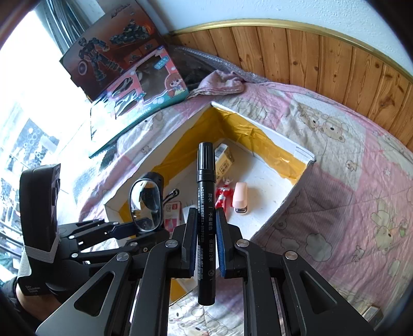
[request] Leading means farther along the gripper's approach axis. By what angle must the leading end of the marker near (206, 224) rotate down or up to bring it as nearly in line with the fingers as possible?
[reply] Turn it down by 55 degrees.
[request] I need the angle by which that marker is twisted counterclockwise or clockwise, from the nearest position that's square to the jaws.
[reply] 0 degrees.
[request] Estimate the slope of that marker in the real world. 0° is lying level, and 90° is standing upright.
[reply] 9 degrees.
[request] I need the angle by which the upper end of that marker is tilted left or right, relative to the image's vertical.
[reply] 0 degrees.
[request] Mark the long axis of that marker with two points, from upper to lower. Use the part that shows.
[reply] (206, 142) and (206, 305)
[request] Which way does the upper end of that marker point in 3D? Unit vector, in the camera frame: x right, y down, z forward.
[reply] x=0.00, y=-0.93, z=0.36
